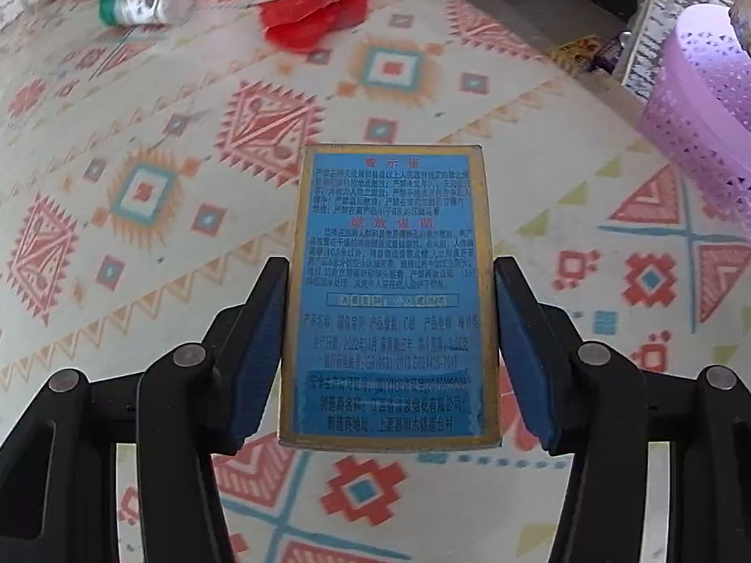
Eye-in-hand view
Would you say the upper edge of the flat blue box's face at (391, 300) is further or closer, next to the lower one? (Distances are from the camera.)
Further
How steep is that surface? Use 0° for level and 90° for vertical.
8 degrees
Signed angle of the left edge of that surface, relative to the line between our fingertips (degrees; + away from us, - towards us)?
0
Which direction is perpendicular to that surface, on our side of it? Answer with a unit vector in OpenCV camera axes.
(-0.02, -0.27, -0.96)
